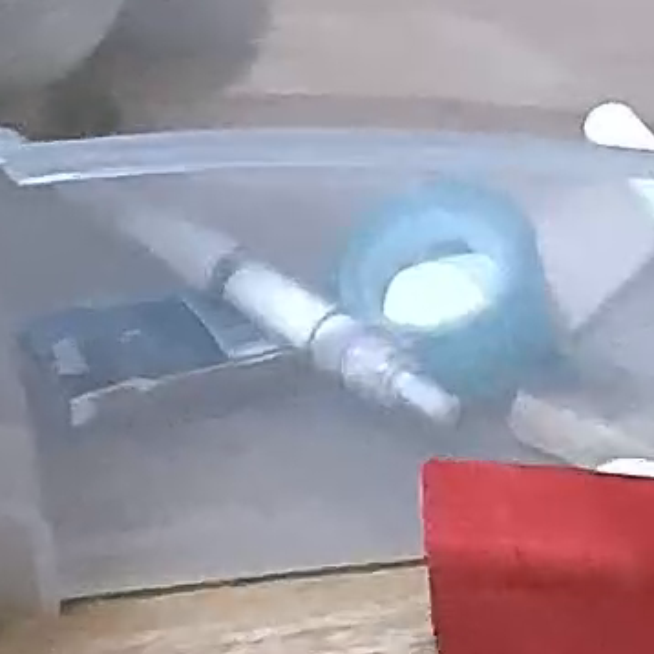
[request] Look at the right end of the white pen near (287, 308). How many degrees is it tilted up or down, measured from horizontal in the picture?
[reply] 33 degrees down
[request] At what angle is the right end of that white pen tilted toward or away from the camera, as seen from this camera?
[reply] 38 degrees away
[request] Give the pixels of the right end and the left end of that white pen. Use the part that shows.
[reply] (453, 421) and (116, 204)
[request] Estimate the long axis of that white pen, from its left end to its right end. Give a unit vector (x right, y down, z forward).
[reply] x=0.64, y=0.44, z=0.63
